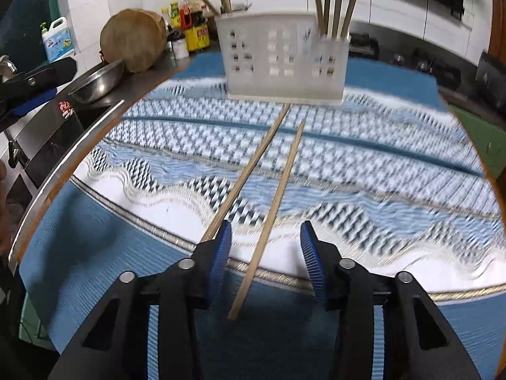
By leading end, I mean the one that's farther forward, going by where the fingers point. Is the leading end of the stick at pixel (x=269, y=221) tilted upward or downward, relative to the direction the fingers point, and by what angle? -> Up by 35°.
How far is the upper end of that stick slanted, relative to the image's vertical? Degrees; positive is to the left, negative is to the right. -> -20
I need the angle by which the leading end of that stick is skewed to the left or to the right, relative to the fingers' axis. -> Right by 22°.
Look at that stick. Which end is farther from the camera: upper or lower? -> Upper.
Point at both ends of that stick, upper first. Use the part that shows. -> (x=303, y=119) and (x=232, y=320)
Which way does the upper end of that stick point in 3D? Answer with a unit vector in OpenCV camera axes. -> (0.34, -0.77, 0.54)
